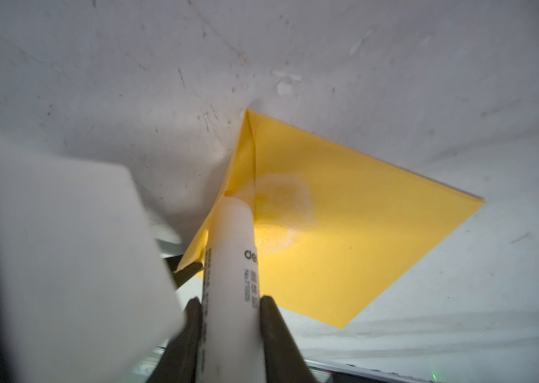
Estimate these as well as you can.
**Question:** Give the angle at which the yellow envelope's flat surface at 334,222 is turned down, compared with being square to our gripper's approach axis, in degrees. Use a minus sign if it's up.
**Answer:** 7

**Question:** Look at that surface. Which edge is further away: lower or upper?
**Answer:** The lower edge

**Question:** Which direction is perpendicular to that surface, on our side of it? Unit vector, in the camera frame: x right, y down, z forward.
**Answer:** [0.00, 0.56, -0.83]

